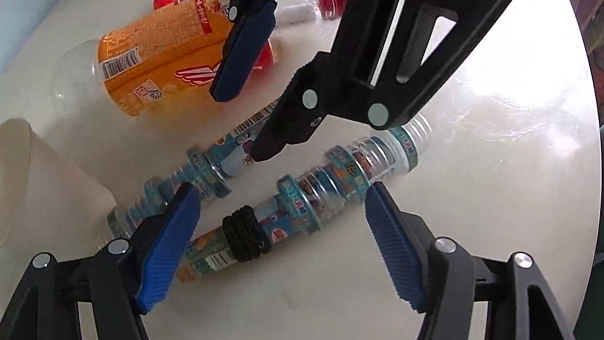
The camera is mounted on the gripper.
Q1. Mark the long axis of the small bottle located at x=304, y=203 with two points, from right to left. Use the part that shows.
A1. x=429, y=124 and x=173, y=269

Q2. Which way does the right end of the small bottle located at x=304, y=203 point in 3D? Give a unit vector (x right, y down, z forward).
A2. [0.87, -0.49, 0.09]

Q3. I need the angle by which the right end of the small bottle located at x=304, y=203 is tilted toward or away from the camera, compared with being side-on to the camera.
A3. 3 deg away

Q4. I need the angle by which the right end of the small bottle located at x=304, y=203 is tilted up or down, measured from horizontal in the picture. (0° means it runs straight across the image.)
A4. 30 deg up

